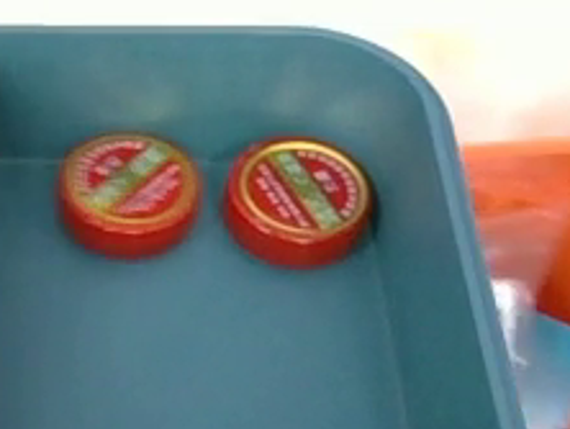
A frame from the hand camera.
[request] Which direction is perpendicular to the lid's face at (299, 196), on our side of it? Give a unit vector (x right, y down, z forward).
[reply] (0.19, -0.67, -0.72)
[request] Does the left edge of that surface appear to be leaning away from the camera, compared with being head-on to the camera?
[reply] No
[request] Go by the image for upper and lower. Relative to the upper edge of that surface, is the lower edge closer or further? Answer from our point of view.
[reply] Closer
